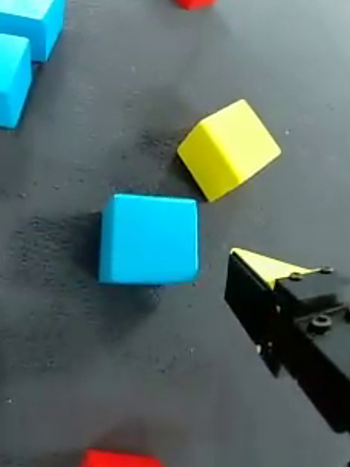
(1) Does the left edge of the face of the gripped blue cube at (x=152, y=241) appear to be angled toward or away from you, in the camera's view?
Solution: toward
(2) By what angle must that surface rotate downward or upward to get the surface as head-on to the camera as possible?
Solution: turn it down by 7 degrees
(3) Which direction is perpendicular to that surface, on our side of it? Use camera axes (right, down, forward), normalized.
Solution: (0.33, -0.14, -0.93)
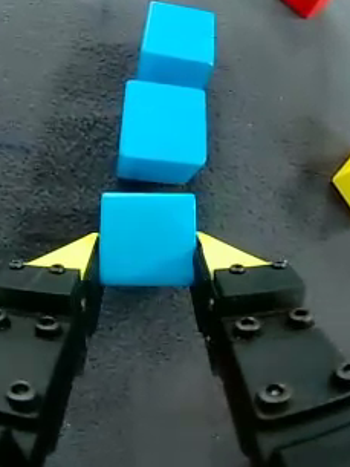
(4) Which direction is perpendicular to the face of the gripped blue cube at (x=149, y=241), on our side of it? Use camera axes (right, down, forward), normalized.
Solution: (0.16, 0.04, -0.99)
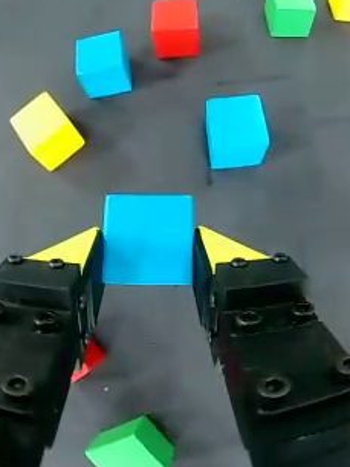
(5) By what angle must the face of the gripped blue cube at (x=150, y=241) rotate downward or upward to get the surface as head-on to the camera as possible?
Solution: turn it down by 2 degrees
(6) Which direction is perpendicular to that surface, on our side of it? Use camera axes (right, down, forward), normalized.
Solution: (0.06, -0.07, -1.00)
